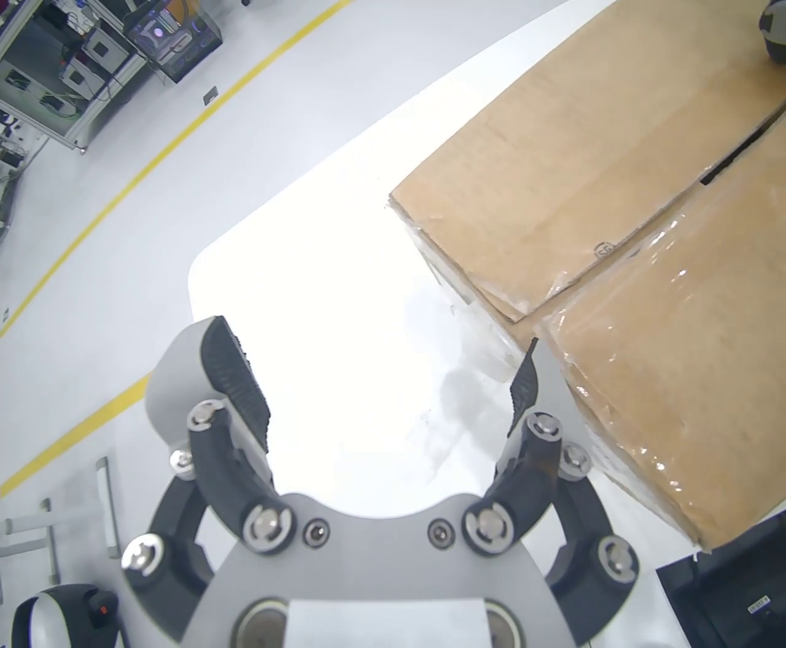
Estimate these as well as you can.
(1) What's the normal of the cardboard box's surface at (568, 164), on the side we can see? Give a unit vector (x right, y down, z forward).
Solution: x=-0.33, y=-0.22, z=-0.92
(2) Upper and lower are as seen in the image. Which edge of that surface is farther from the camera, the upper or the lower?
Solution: Upper.
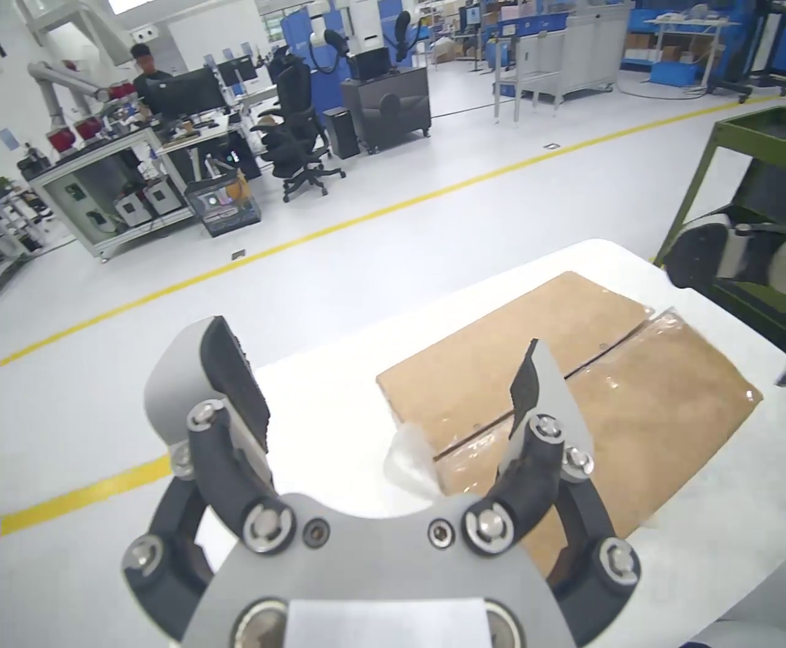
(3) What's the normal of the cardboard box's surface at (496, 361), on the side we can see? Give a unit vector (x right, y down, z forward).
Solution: x=-0.19, y=-0.69, z=-0.70
